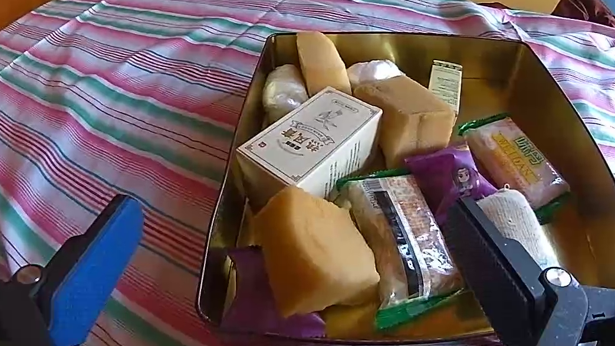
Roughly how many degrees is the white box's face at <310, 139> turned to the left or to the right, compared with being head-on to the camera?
0°
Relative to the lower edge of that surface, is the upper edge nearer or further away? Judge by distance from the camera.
further away
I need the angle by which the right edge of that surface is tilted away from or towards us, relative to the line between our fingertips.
3° towards us
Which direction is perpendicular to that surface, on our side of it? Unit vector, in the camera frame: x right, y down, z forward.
[-0.01, -0.68, -0.73]
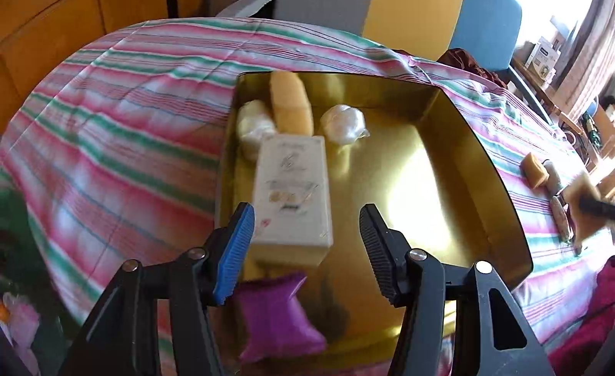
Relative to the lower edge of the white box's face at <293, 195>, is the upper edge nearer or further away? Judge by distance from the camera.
further away
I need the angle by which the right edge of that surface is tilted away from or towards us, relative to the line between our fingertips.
7° away from us
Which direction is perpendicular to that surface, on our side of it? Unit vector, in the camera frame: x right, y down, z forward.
[0.13, -0.55, -0.82]
